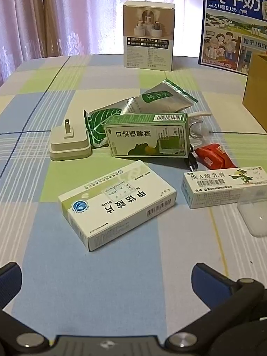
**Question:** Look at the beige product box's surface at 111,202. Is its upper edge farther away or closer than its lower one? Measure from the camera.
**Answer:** farther away

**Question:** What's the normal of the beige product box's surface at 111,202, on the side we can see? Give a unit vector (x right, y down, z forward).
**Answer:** x=0.04, y=-0.75, z=-0.67

